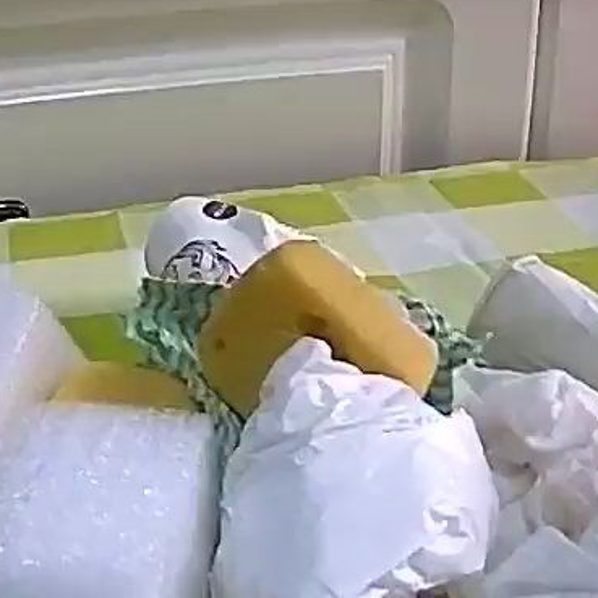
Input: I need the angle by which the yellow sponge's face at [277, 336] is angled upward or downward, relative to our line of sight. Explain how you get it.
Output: Normal (right, down, forward): x=-0.39, y=0.19, z=-0.90
Result: 14° down.
